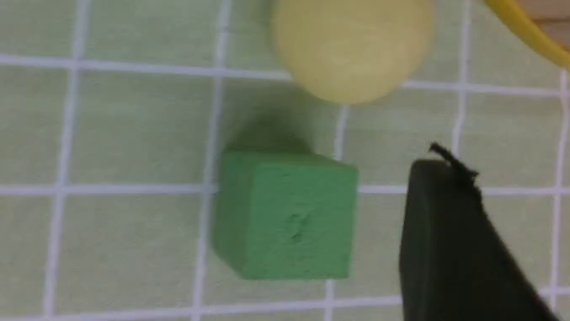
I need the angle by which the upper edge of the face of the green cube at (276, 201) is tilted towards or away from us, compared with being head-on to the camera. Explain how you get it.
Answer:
Normal (right, down, forward): [0.38, 0.11, -0.92]
Result: 10° towards.
